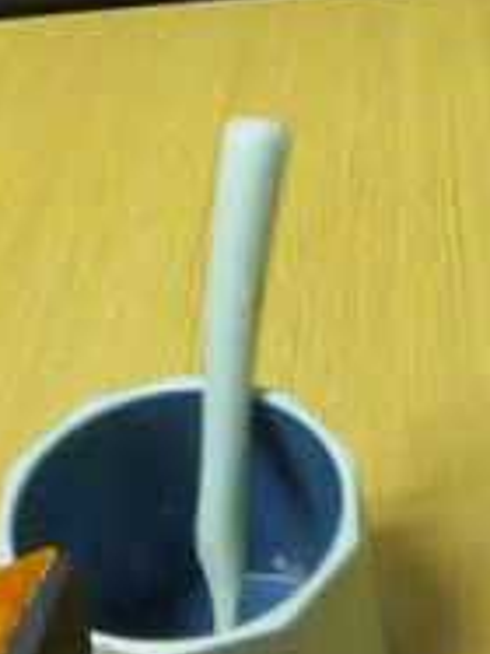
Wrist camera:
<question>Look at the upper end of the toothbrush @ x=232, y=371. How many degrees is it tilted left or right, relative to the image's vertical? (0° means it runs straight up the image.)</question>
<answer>Right by 4 degrees</answer>
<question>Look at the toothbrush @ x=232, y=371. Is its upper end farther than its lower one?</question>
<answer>Nope</answer>
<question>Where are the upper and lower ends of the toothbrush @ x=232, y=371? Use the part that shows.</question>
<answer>x=251, y=115 and x=216, y=627</answer>
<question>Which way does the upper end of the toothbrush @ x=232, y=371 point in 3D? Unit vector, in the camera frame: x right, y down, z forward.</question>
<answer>(0.06, -0.95, -0.32)</answer>
